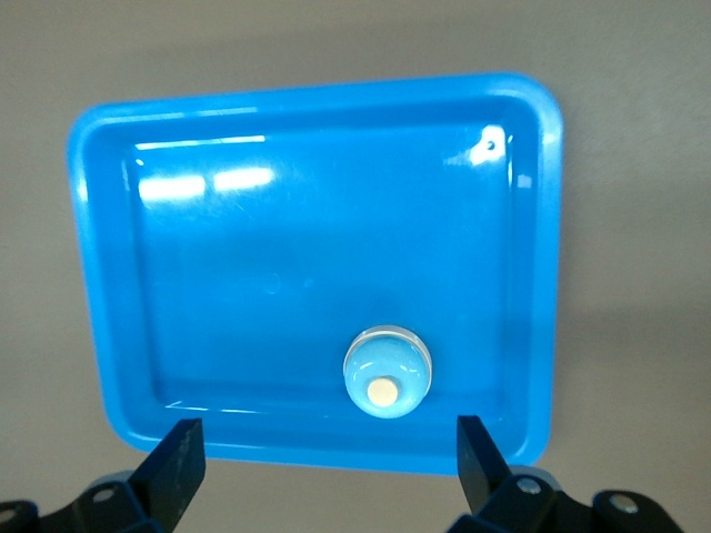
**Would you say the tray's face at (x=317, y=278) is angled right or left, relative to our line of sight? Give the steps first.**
Normal (right, down, forward): (-0.17, 0.18, -0.97)
Result: left

